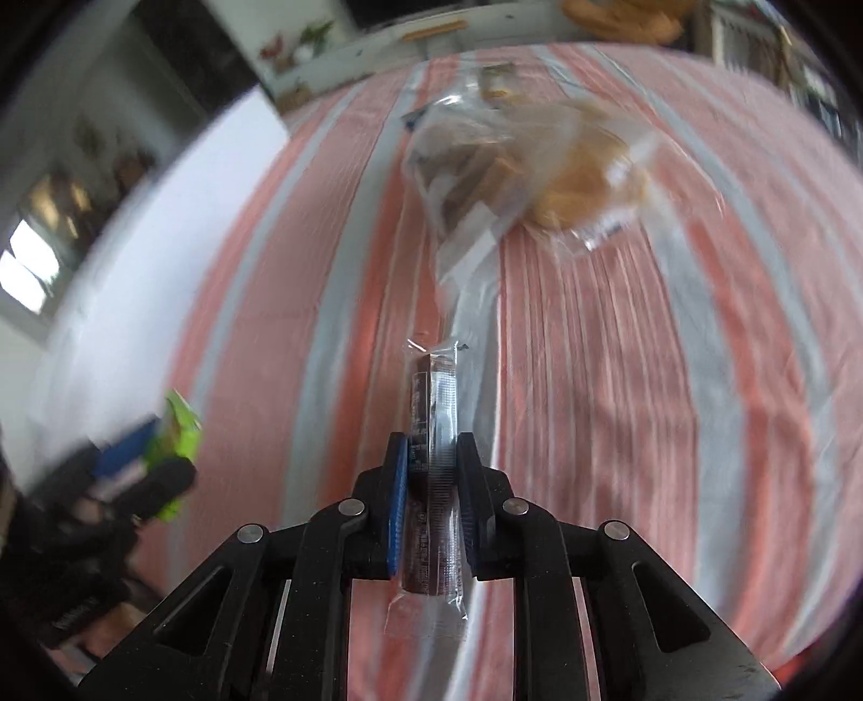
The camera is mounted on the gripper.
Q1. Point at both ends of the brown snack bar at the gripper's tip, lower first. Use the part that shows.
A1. <431, 602> and <433, 343>

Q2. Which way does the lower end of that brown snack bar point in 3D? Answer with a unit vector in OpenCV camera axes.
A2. [0.00, 0.90, -0.43]

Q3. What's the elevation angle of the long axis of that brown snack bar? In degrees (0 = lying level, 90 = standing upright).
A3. 1 degree.

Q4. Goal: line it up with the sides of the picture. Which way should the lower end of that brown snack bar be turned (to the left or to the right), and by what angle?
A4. 0 degrees.

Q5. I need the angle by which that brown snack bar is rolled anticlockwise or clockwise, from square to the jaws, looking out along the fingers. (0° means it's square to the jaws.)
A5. 0 degrees.

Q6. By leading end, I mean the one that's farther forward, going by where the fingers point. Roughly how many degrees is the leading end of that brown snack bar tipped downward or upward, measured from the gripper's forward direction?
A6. 51 degrees up.

